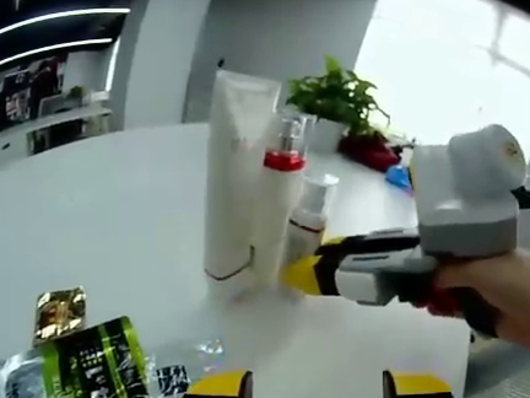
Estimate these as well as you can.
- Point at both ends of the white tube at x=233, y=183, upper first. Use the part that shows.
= x=252, y=73 and x=225, y=296
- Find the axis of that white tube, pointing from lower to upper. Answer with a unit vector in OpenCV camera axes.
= [0.15, -0.92, -0.36]
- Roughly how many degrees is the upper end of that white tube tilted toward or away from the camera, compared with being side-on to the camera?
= Toward by 23°.
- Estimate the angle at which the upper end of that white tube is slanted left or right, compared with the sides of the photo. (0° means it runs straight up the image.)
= Right by 7°.
